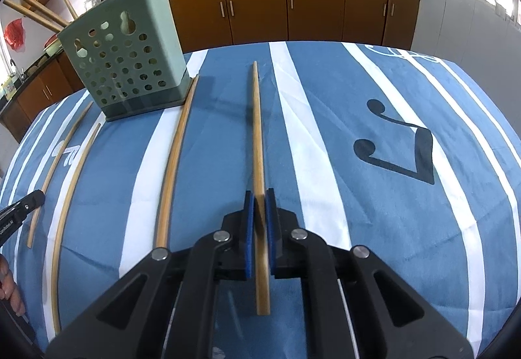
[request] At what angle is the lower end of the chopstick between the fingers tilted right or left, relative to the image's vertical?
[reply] 2 degrees right
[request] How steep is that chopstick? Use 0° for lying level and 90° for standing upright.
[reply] 0 degrees
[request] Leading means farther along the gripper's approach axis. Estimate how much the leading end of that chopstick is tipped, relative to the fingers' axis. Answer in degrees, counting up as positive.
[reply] 35
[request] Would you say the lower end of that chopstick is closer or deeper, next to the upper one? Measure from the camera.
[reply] closer
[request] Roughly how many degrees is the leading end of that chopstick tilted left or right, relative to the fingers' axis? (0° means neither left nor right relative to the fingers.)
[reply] 2 degrees left
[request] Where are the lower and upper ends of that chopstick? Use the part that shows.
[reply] (264,315) and (254,61)
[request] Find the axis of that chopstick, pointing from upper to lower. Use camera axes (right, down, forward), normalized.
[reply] [0.04, 0.85, -0.52]
